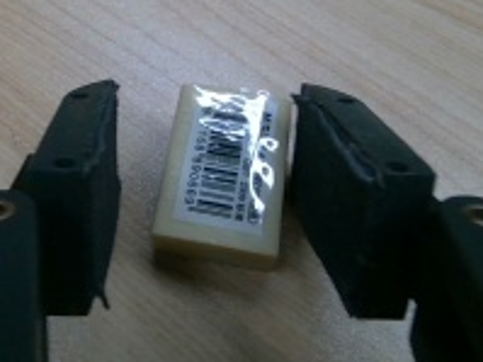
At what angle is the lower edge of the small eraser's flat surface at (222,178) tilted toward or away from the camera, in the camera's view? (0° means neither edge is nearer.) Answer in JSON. {"direction": "toward", "degrees": 21}
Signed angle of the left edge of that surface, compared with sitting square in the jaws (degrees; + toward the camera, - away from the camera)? -1
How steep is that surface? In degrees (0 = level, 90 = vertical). 1°
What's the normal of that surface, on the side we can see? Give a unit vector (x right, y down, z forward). (0.13, -0.35, -0.93)
